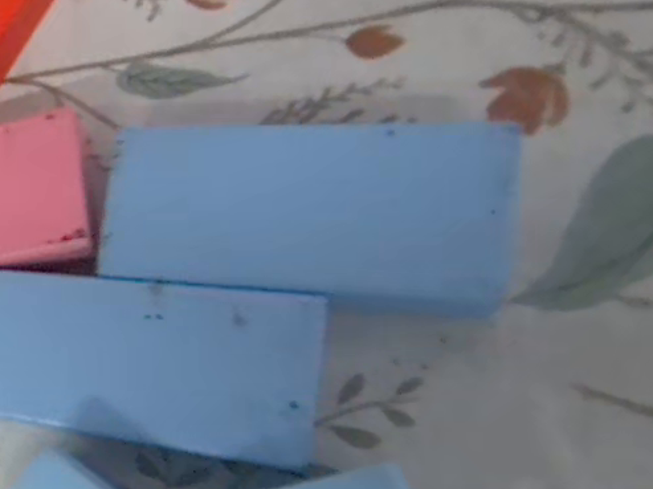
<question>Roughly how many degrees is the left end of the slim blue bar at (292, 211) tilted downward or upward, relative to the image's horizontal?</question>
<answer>up by 3°</answer>
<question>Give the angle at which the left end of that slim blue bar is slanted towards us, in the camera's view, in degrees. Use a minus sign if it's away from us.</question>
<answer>-3</answer>
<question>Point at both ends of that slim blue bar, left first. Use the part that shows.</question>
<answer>(106, 201) and (522, 224)</answer>
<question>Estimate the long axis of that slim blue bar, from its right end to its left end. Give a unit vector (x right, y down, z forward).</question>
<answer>(-0.99, -0.11, 0.03)</answer>
